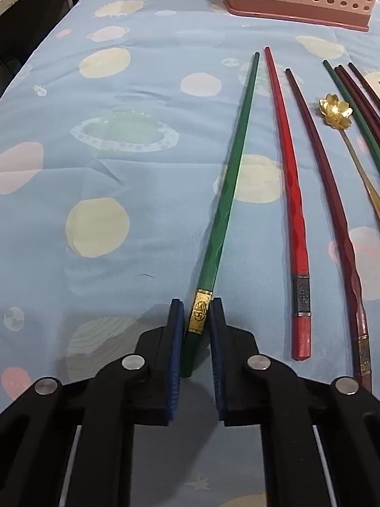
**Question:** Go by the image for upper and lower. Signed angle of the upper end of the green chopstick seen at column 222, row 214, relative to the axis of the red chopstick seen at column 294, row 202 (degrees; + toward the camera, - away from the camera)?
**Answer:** -1

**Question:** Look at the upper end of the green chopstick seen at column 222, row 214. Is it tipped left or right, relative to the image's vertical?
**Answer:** right

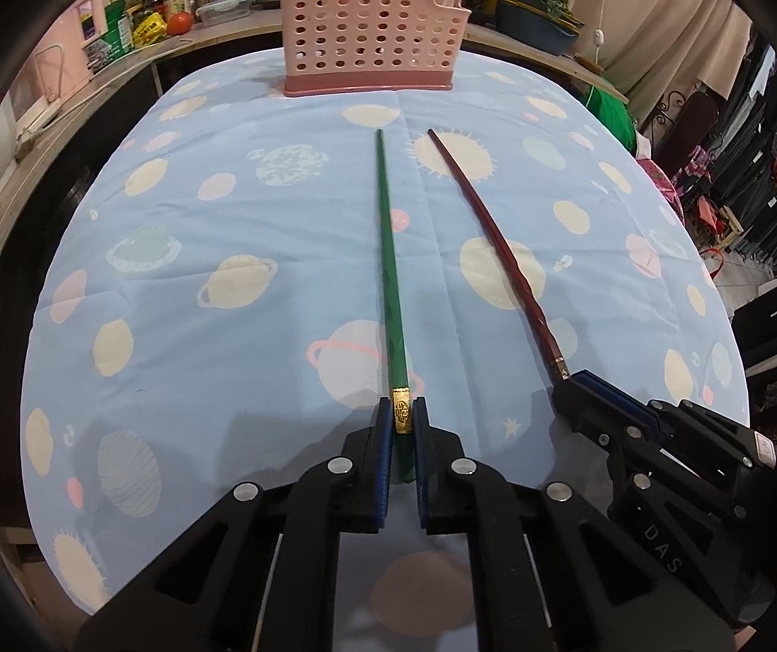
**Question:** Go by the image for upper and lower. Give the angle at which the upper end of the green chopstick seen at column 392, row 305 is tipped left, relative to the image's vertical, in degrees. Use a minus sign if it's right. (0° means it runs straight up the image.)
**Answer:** 5

